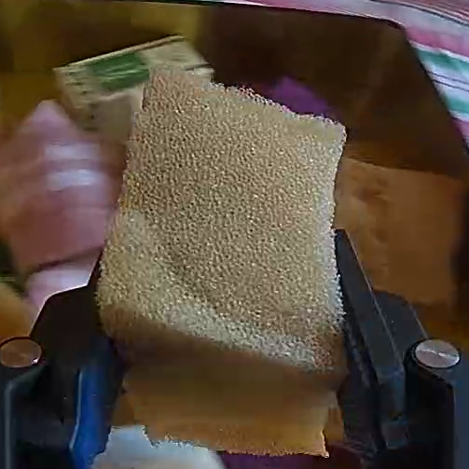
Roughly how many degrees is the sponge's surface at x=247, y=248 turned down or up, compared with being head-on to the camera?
up by 22°
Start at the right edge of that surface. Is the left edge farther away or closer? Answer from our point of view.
closer
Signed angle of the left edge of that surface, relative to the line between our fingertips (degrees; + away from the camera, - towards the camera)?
-9
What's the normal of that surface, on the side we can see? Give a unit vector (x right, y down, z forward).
(0.19, -0.39, -0.90)
